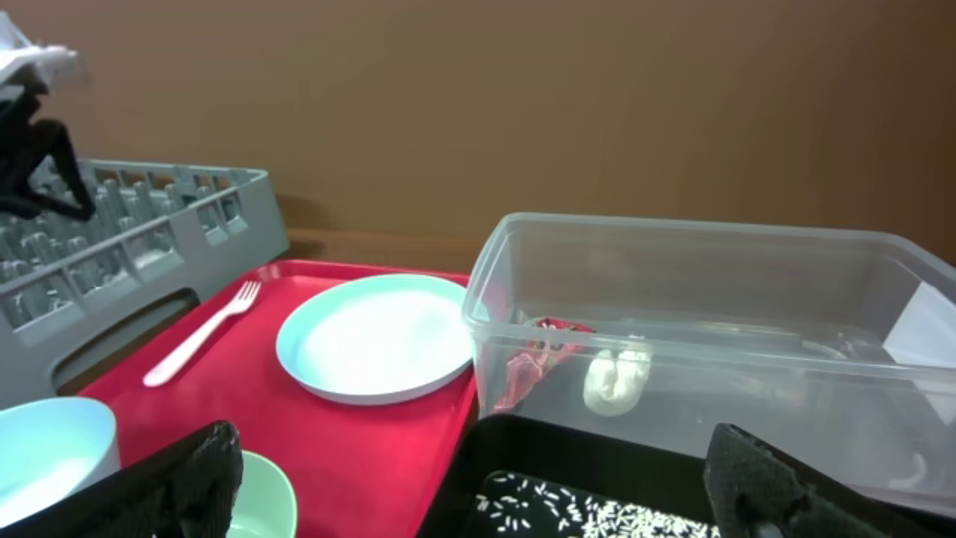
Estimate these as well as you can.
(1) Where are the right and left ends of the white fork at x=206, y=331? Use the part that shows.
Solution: x=259, y=283 and x=146, y=386
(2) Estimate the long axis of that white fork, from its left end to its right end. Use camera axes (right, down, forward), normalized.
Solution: x=0.15, y=-0.46, z=0.87
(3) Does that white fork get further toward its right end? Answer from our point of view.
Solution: yes
